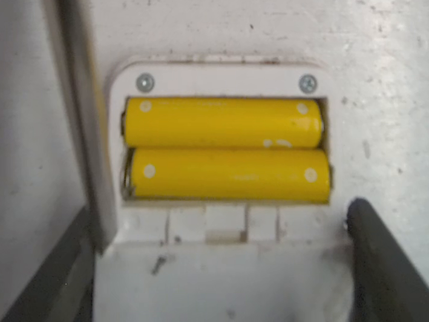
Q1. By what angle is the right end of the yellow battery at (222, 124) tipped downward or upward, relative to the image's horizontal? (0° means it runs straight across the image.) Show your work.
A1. Ends: right (323, 124); left (124, 123)
Result: 0°.

